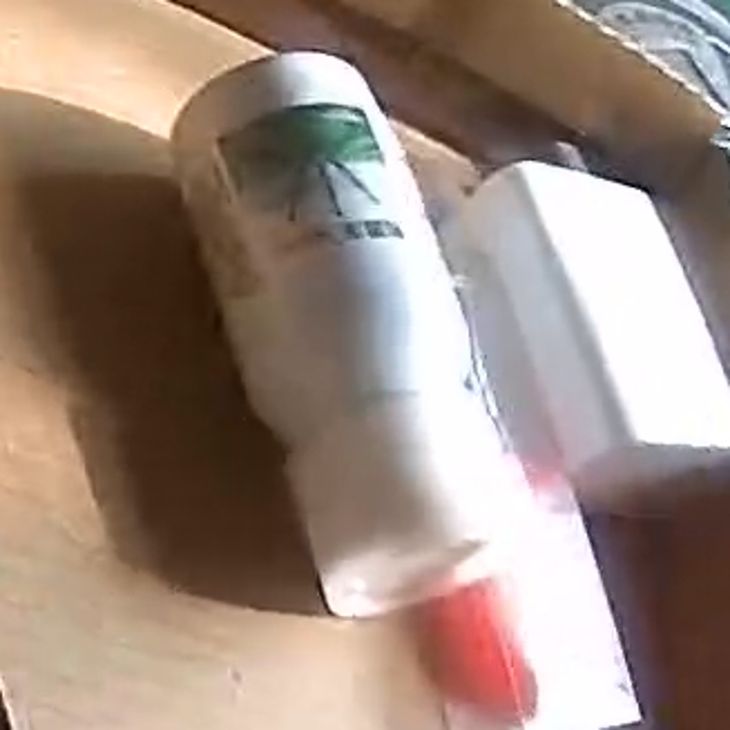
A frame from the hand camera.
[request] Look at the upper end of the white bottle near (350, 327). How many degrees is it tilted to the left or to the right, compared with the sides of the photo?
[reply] left by 18 degrees
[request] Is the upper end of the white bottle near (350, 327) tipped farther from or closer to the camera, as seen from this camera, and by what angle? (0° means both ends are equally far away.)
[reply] farther by 19 degrees
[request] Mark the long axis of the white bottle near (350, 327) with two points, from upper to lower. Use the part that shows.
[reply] (255, 62) and (430, 598)
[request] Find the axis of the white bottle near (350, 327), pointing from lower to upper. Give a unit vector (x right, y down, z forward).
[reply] (-0.30, -0.91, 0.29)
